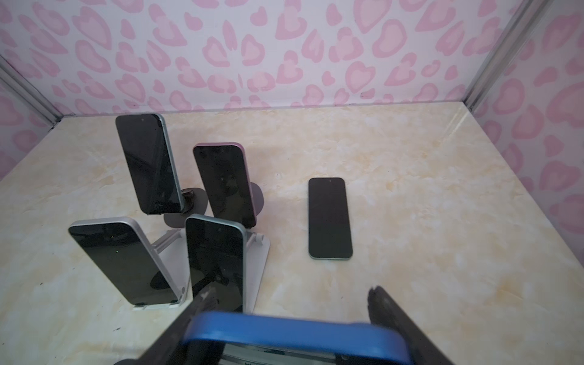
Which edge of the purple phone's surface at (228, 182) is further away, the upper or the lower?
The lower edge.

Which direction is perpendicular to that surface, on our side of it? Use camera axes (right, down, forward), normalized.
[-0.06, 0.57, -0.82]

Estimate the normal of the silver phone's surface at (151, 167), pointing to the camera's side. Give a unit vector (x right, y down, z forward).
[-0.03, 0.32, -0.95]

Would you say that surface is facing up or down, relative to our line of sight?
Down.

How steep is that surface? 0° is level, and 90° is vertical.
55°.

